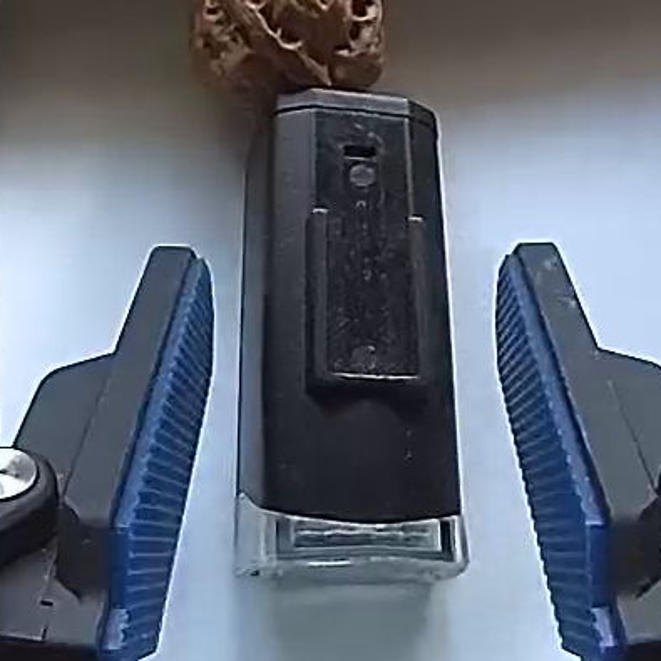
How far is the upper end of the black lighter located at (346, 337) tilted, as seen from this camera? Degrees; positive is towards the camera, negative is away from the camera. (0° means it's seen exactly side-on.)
-22
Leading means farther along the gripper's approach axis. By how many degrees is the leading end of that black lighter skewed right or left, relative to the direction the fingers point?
Left by 2°
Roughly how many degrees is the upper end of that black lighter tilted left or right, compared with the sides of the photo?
Left by 2°
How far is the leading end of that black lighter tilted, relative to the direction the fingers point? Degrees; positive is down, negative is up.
-36
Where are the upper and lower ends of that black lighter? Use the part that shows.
(337, 90) and (355, 583)
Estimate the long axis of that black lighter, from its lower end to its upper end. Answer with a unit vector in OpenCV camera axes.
(-0.03, -0.93, 0.36)
